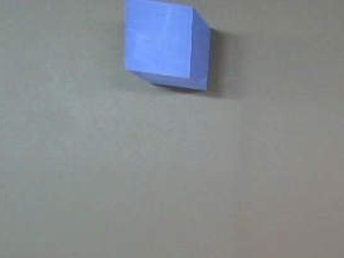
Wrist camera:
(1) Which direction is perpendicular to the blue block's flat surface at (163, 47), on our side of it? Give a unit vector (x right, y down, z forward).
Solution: [-0.31, -0.09, -0.95]
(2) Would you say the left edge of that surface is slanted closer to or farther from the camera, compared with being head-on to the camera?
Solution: Farther
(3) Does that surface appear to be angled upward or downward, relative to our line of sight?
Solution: Up
